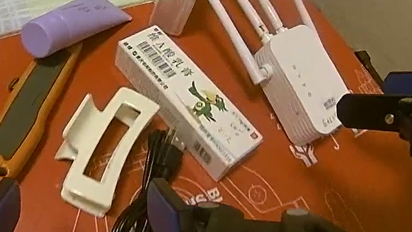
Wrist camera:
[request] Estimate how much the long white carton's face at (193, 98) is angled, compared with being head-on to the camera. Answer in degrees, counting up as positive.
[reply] 35
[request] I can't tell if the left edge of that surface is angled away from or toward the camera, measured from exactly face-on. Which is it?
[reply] Toward
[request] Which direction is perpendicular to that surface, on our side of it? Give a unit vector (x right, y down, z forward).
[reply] (0.29, -0.53, -0.80)
